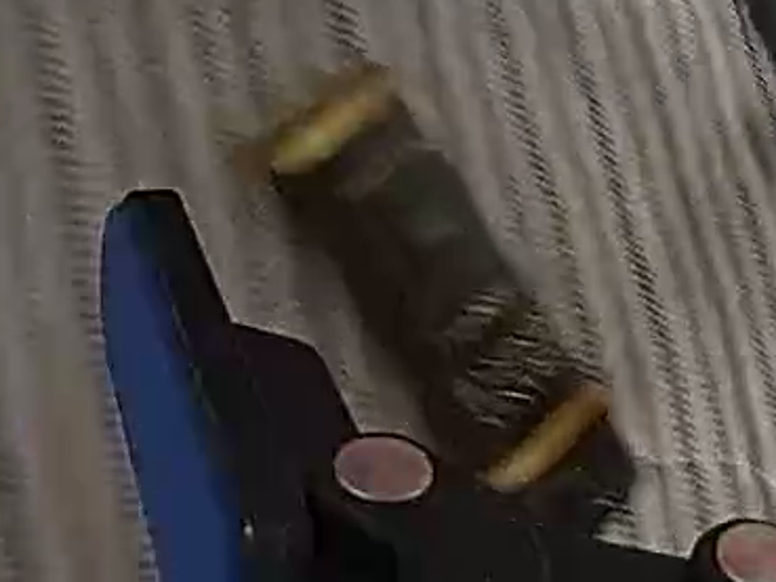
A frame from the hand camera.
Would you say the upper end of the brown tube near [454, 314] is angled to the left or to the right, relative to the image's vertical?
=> Left.
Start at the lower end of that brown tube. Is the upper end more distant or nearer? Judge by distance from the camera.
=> Nearer.
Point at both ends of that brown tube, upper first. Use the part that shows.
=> [302, 99] and [600, 529]
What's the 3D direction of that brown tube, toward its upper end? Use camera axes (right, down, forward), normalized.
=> x=-0.58, y=-0.80, z=-0.15
